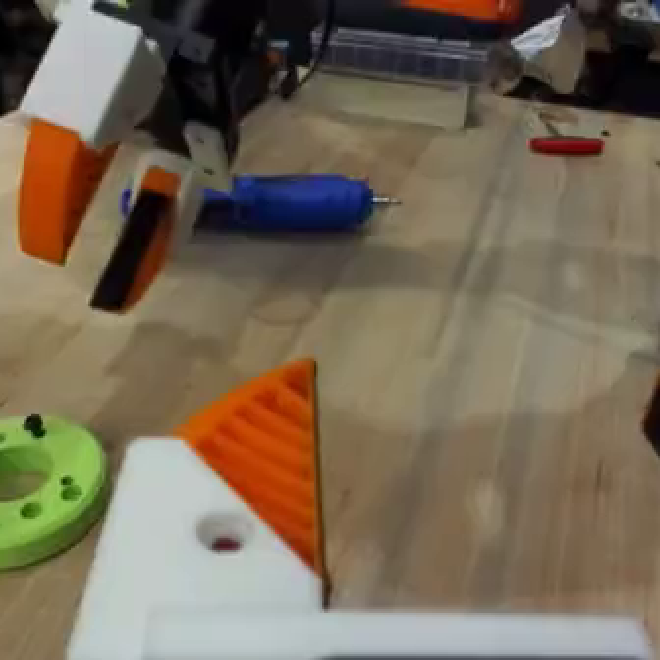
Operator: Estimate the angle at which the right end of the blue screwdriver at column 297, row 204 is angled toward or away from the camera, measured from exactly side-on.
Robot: Away by 1 degree
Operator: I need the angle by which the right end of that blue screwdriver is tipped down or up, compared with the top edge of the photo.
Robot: 0 degrees
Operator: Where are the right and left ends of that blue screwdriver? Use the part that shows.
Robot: column 397, row 203 and column 196, row 205
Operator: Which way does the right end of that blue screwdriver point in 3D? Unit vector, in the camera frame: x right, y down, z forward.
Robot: (1.00, -0.01, 0.05)
